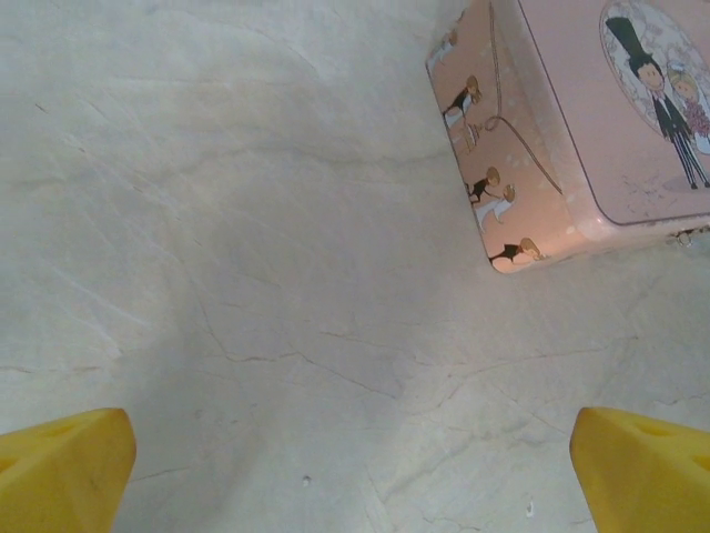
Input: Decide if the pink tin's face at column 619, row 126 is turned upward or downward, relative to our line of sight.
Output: upward
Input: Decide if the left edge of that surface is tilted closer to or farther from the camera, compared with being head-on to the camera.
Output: closer to the camera
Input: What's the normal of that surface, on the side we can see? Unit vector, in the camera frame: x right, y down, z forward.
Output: (0.38, -0.28, -0.88)
